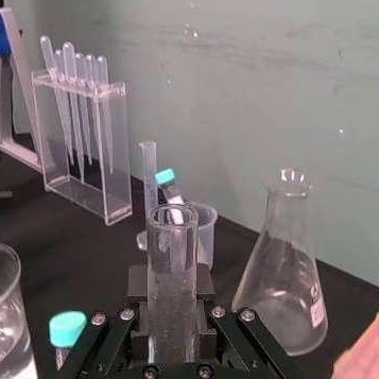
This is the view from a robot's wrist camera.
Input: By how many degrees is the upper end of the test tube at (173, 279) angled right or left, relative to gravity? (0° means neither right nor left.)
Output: 3° right.
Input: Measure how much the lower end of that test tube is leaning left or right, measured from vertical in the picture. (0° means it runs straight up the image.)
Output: 1° left.
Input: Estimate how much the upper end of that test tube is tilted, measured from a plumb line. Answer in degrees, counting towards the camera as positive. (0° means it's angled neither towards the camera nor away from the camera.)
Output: -15
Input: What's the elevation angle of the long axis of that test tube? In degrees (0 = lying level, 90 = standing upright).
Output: 74°.
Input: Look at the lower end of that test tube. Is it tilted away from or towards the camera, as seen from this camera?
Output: Away.
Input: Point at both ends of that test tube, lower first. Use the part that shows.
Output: (172, 363) and (175, 204)
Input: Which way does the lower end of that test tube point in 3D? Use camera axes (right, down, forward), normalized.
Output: x=-0.03, y=0.98, z=0.22
